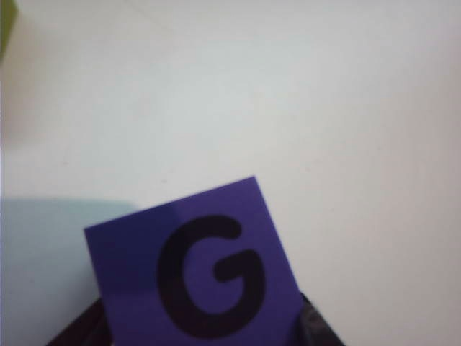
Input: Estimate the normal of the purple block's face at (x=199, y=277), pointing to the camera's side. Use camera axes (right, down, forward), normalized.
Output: x=0.20, y=-0.26, z=-0.95
